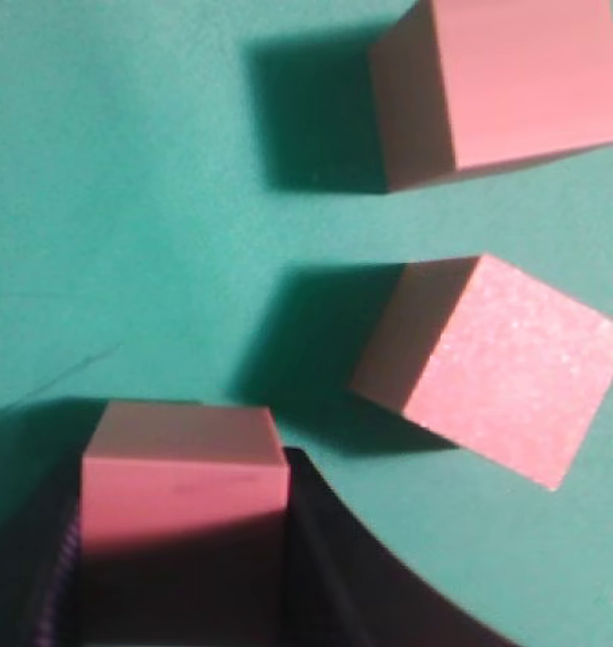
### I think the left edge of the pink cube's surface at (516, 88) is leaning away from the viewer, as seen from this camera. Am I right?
no

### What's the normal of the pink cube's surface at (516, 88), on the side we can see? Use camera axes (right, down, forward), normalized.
[0.25, 0.06, -0.97]

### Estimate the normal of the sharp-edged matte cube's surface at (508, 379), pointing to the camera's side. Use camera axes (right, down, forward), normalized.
[0.26, 0.08, -0.96]

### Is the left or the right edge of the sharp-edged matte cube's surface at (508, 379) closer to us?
left

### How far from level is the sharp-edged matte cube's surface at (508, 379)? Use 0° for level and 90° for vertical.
0°

